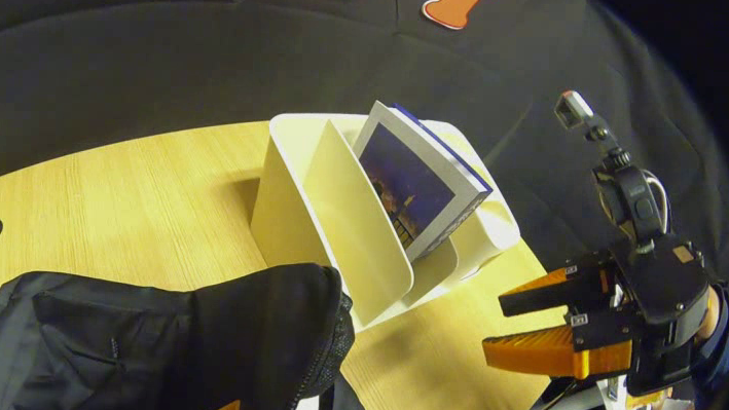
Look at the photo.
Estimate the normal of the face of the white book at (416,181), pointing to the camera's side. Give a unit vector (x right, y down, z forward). x=-0.72, y=0.13, z=-0.69
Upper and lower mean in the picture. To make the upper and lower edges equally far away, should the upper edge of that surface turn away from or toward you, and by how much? Turn it 4 degrees away from me.
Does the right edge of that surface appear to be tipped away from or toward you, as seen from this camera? Toward me.
